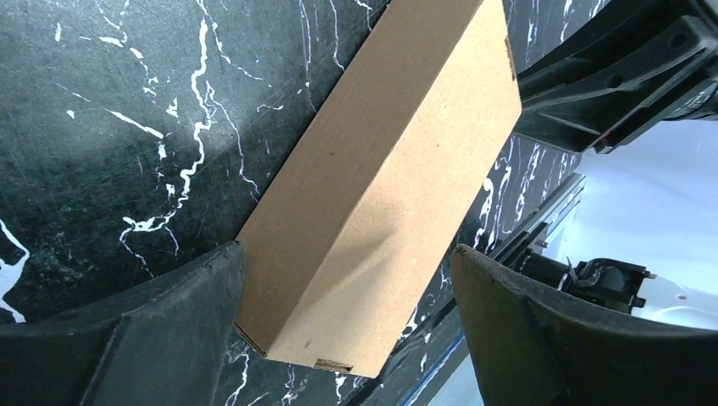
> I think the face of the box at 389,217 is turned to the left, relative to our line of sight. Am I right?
no
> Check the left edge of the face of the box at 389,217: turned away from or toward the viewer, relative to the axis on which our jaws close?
toward the viewer
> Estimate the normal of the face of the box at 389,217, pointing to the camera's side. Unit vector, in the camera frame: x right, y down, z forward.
[0.72, 0.31, -0.62]
